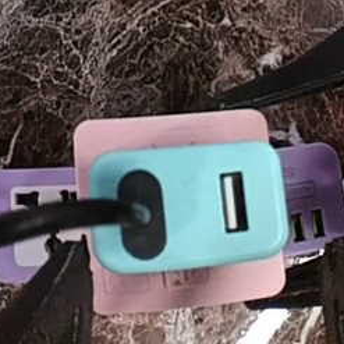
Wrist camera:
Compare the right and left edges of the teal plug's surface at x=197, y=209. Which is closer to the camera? the left edge
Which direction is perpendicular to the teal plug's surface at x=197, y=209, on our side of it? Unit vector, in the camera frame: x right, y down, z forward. (0.10, -0.05, -0.99)
